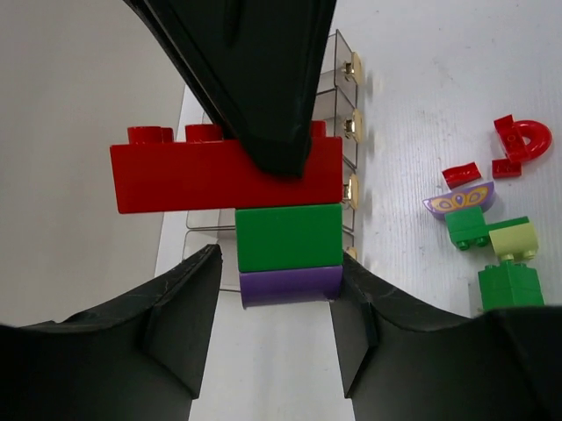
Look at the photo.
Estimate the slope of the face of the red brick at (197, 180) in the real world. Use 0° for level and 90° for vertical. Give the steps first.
Normal (right, down, forward): (0.09, 0.20, -0.98)
Up: (-0.55, -0.25, -0.80)
Result: 47 degrees.
